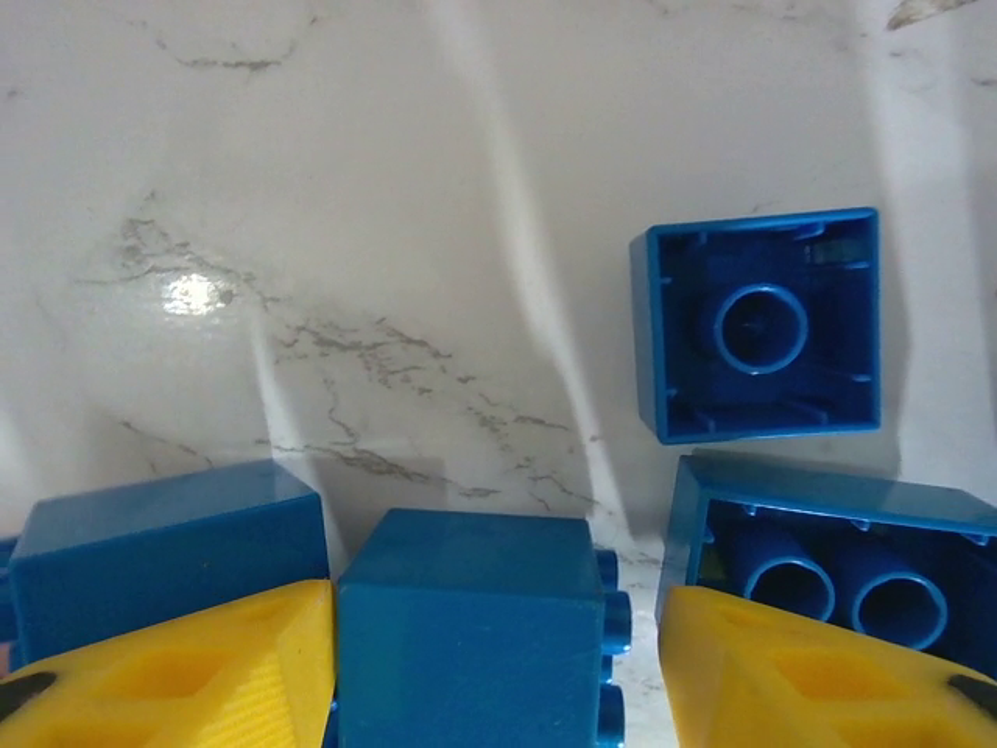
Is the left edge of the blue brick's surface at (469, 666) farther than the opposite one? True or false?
True

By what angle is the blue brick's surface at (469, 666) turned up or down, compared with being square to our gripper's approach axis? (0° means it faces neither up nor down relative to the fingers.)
22° up

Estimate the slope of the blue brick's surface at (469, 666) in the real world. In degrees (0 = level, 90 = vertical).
5°

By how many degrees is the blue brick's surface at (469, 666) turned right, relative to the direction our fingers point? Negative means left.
-5

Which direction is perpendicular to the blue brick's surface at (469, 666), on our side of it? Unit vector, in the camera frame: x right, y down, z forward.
(-0.08, 0.04, -1.00)

